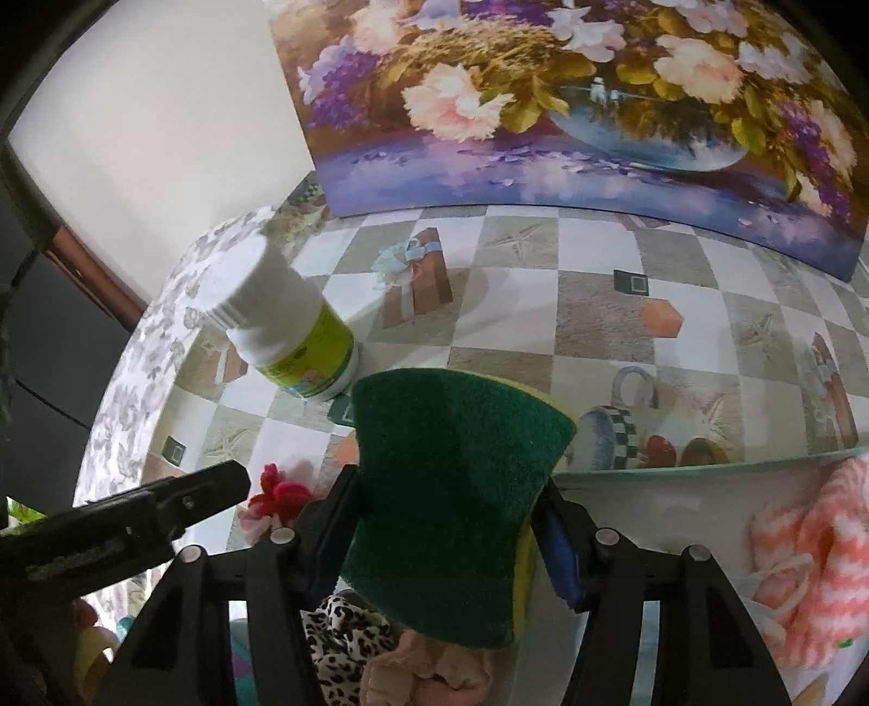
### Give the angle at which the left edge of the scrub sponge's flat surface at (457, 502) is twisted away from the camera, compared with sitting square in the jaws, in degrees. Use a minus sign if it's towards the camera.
18

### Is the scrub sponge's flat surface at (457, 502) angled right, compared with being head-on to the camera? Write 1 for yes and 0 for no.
0

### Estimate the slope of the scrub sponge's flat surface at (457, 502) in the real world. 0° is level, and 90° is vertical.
29°

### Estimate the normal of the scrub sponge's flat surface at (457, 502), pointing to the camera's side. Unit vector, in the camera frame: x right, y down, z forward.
(-0.32, -0.05, -0.95)

